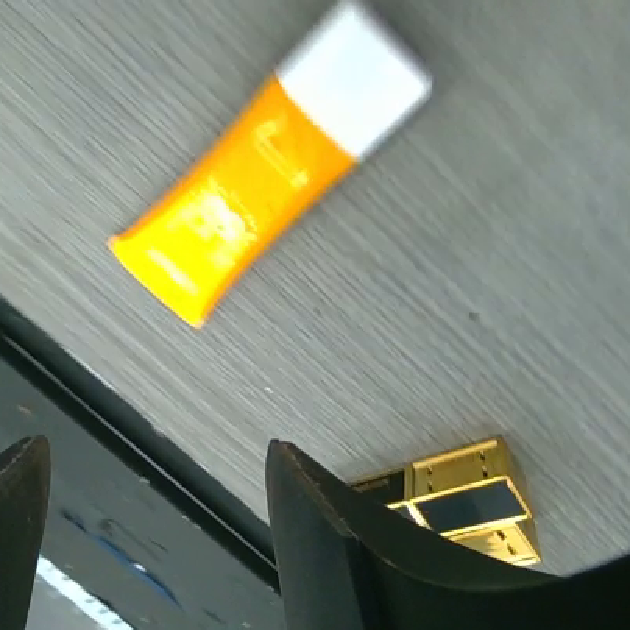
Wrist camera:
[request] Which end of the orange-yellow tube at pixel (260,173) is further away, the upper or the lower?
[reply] Lower.
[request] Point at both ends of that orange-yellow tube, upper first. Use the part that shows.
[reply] (390,35) and (150,291)
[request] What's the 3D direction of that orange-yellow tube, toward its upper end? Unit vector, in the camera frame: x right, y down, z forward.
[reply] (0.69, -0.54, -0.48)
